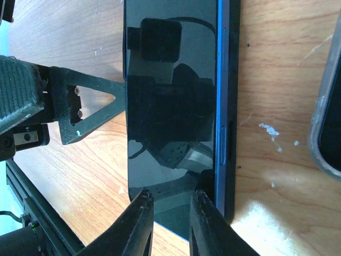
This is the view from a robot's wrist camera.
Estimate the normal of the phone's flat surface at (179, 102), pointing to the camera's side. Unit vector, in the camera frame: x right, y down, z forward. (-0.66, 0.08, -0.75)
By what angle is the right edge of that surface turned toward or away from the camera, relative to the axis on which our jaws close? toward by 40 deg
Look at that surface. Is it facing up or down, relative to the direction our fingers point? up
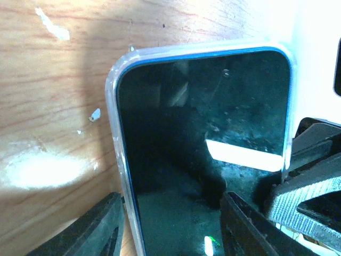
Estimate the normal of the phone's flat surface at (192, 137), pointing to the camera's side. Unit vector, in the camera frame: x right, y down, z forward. (0.19, 0.28, -0.94)
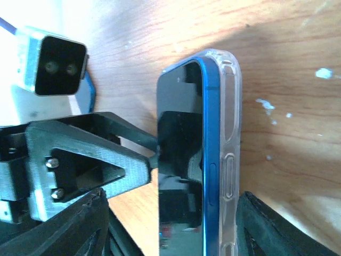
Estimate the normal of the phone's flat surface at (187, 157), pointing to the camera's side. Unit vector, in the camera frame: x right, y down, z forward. (-0.90, 0.03, -0.44)
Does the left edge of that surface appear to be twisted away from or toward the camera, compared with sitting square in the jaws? away
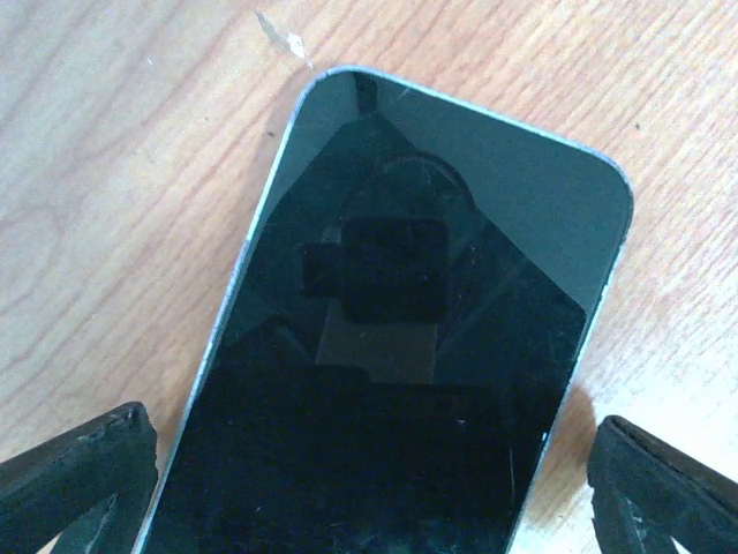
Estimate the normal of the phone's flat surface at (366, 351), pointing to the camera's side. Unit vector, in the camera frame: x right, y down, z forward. (-0.03, 0.05, -1.00)
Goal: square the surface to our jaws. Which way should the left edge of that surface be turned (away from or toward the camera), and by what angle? 0 deg
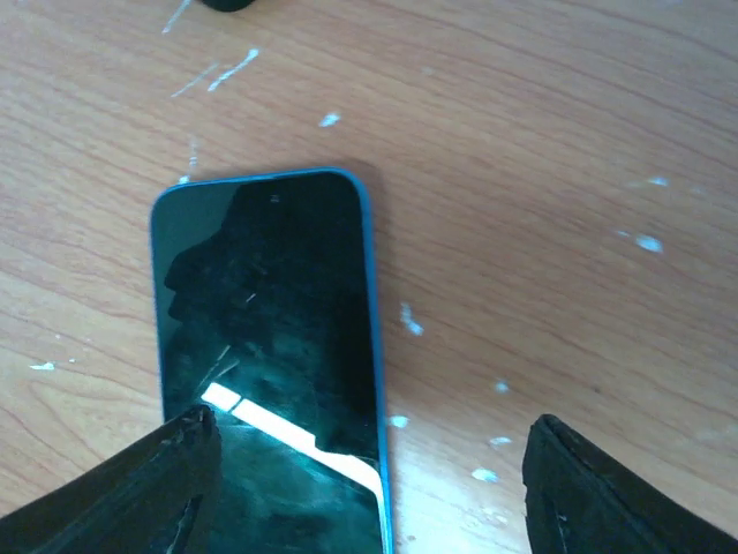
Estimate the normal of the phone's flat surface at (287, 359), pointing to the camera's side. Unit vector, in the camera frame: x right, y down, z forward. (-0.15, 0.01, -0.99)
